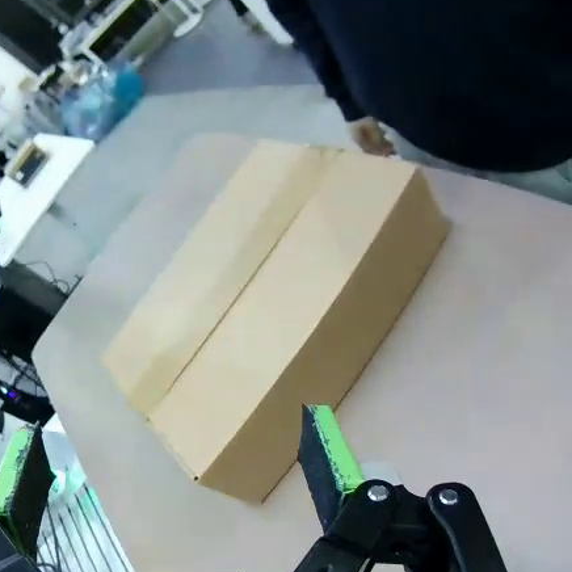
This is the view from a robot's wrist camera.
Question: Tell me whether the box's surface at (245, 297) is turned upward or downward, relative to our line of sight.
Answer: Upward

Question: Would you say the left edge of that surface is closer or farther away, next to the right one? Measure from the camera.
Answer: Farther away

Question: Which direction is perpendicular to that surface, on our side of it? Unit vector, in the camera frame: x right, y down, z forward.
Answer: [-0.52, -0.52, -0.68]

